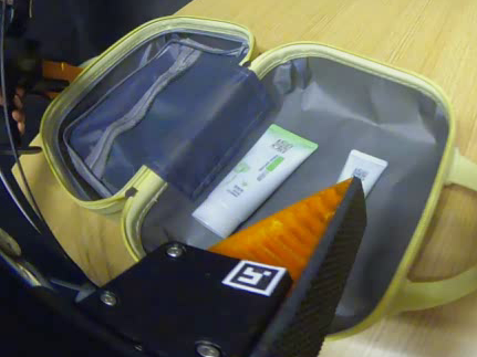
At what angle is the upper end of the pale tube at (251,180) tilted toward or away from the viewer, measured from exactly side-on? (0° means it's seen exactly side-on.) Away by 27°.
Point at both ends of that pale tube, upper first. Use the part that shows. (298,130) and (208,229)
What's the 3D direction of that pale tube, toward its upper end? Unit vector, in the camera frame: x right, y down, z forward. [0.60, -0.69, 0.41]
